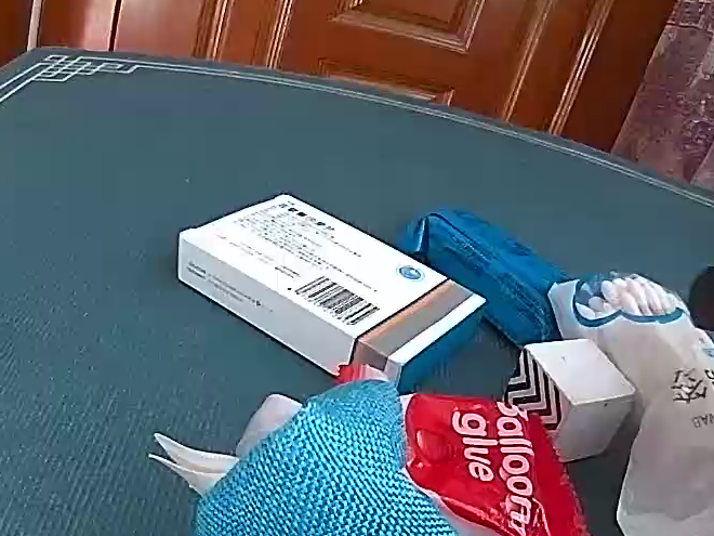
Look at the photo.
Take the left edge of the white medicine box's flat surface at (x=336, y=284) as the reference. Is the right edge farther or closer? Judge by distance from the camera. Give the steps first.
Normal (right, down, forward): x=0.23, y=-0.84, z=-0.50
Result: Farther.

